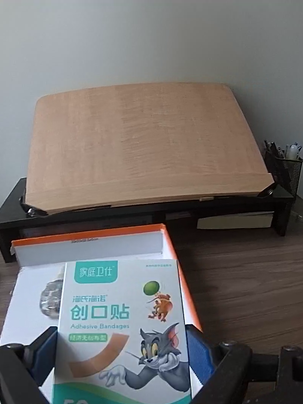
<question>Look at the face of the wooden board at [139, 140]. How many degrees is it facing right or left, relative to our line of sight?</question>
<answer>1° right</answer>
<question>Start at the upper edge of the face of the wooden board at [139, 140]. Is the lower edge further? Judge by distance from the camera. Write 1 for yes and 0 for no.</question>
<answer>0</answer>
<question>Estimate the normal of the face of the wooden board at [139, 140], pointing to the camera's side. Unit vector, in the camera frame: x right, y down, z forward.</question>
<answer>x=0.05, y=-0.48, z=-0.88</answer>
